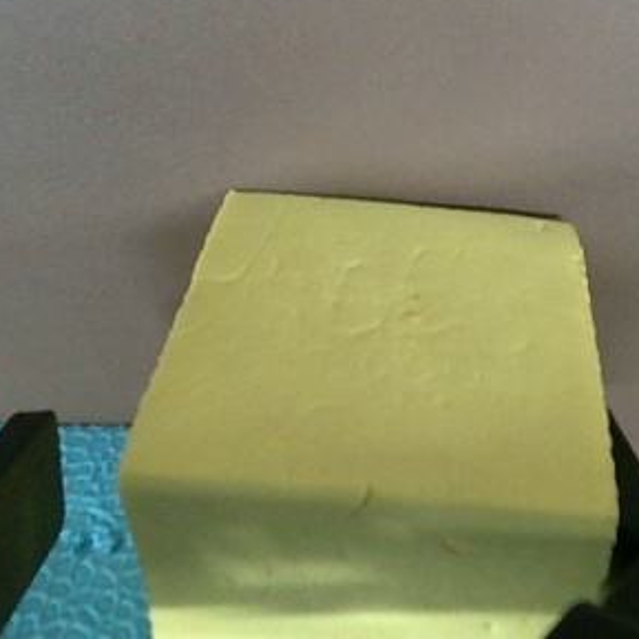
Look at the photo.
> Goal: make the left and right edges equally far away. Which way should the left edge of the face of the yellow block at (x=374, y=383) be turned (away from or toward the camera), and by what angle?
turn it 3 degrees away from the camera
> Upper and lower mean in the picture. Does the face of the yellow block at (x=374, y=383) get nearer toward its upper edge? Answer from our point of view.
no
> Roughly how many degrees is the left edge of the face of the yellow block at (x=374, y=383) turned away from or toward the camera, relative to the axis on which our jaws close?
3 degrees toward
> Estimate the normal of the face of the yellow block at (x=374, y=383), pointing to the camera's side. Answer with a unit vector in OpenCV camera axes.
[0.01, -0.64, -0.77]
